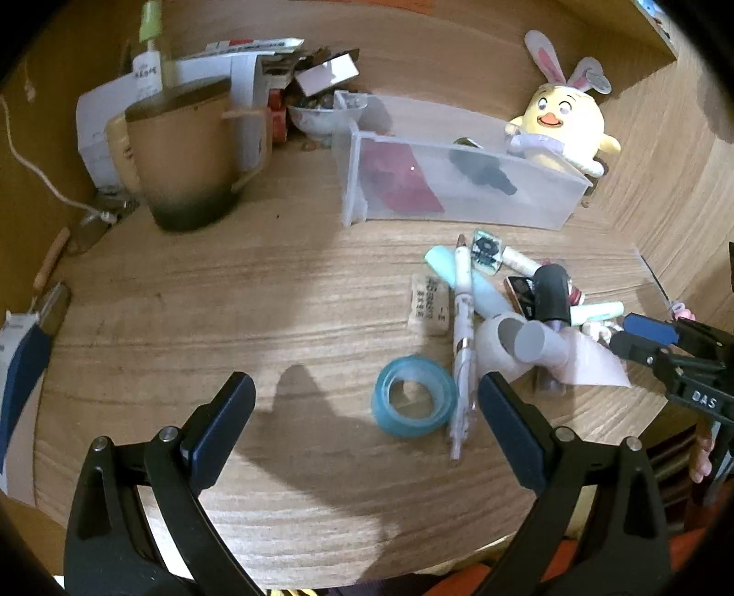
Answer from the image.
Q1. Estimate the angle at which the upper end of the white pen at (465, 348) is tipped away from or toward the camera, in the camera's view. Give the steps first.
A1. Ends: upper (460, 234); lower (458, 461)
Axis, lower to upper (right, down, forward): x=0.16, y=-0.83, z=0.54
Result: 29° away

